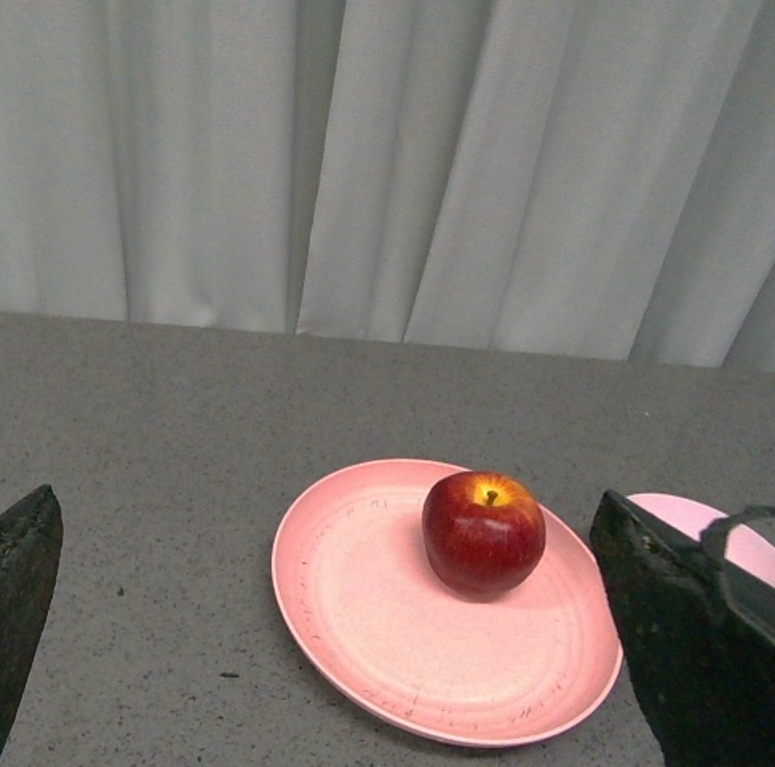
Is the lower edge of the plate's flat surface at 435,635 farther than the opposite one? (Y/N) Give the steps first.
Normal (right, down, forward): x=0.17, y=-0.83, z=-0.53
Result: N
